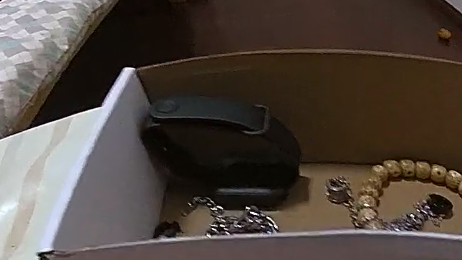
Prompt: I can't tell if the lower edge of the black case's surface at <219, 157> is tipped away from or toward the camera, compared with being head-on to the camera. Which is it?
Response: Away

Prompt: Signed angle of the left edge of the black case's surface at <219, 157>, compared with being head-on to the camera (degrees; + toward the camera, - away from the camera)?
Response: -13

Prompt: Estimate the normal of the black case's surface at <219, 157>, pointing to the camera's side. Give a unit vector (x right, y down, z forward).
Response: (-0.16, 0.57, -0.81)

